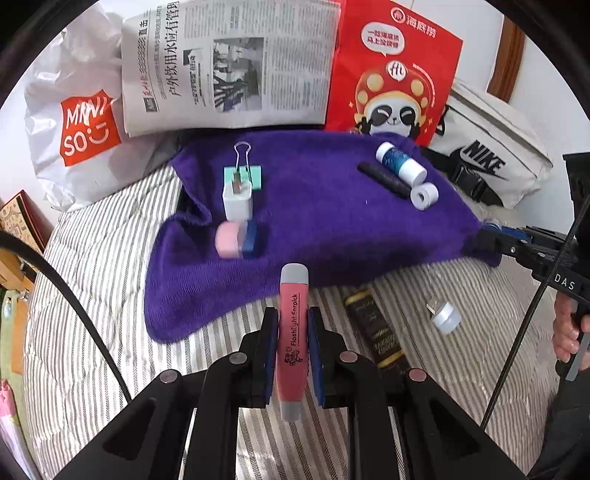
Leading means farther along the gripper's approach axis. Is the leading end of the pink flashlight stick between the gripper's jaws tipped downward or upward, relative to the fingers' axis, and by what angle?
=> Upward by 48°
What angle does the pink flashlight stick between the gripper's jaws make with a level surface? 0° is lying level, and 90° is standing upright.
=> 8°
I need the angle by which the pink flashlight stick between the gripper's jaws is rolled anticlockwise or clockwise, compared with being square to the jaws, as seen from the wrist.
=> Clockwise by 3°
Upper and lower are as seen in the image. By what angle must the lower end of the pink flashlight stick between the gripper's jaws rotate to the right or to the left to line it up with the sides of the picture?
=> Turn it to the right by 2°
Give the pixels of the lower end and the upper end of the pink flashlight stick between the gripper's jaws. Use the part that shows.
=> (289, 421) and (295, 263)
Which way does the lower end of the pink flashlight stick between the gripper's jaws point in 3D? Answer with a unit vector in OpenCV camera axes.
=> x=-0.03, y=0.85, z=-0.52
